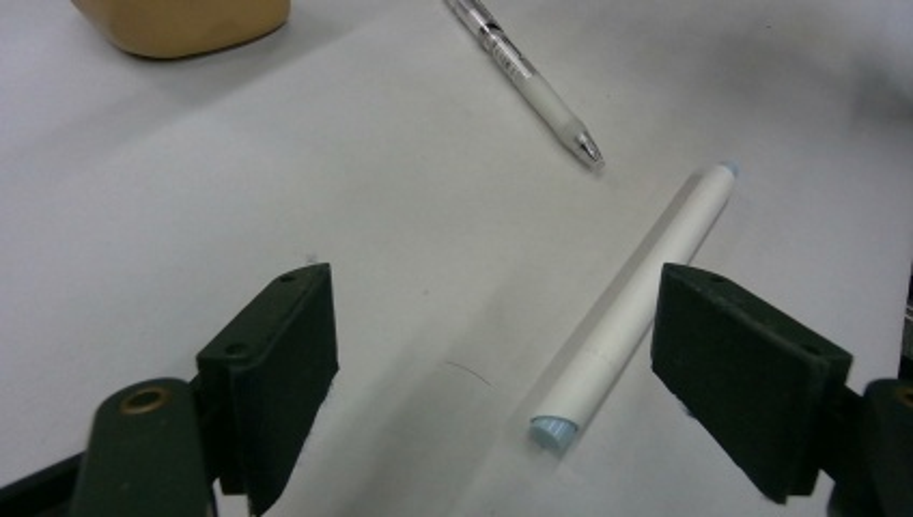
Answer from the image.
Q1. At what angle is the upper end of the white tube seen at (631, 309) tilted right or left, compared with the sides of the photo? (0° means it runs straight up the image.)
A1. Right by 33°.

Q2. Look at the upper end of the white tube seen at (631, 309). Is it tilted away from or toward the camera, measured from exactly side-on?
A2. Away from the camera.

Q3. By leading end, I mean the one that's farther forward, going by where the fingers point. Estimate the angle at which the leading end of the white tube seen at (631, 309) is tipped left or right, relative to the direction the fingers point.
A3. Right by 41°.

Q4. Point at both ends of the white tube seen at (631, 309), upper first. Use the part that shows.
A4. (724, 162) and (543, 446)

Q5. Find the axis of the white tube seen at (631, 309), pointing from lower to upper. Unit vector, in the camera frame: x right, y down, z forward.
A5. [0.61, -0.57, 0.56]

